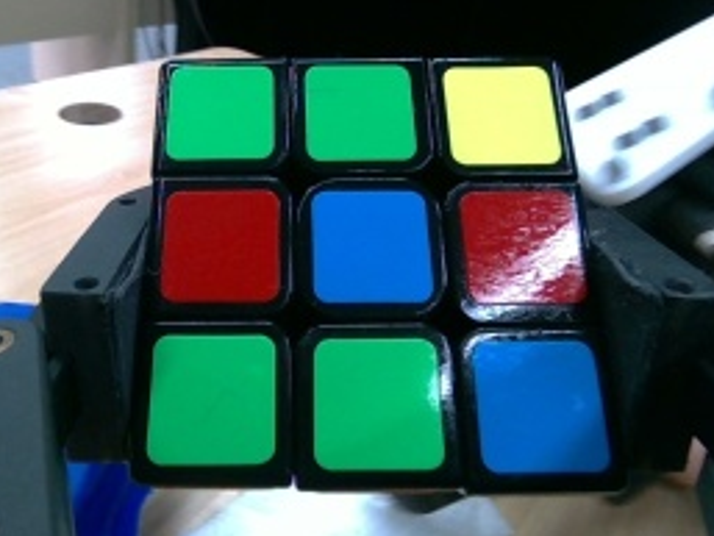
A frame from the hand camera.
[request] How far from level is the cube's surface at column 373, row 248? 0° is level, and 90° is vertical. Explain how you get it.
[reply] Normal (right, down, forward): [0.08, -0.31, -0.95]
Up: [0.17, -0.81, -0.56]
Result: 37°
